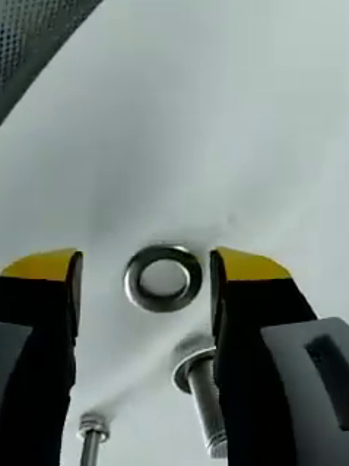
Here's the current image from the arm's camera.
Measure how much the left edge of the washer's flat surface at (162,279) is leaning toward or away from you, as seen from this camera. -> 5 deg toward me
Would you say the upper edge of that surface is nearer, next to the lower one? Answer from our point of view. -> yes
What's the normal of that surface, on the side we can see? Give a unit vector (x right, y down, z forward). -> x=0.12, y=0.26, z=-0.96
